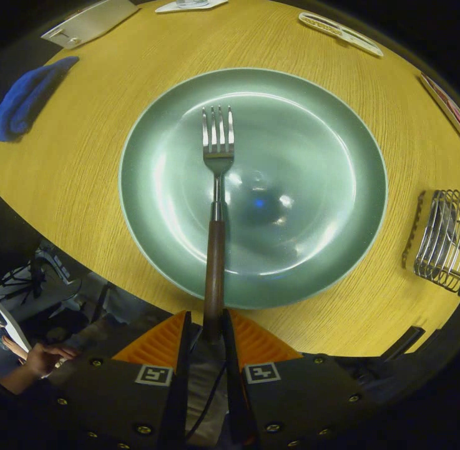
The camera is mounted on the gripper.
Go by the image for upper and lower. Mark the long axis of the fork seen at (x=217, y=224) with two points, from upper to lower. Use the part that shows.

(x=218, y=106) and (x=211, y=342)

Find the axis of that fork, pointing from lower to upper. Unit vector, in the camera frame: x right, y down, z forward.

[0.02, -0.99, 0.17]

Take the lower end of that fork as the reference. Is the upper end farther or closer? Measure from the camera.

Farther.

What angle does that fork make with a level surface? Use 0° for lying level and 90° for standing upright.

15 deg.

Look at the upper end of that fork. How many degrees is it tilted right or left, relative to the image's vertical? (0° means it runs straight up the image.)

2 deg right.

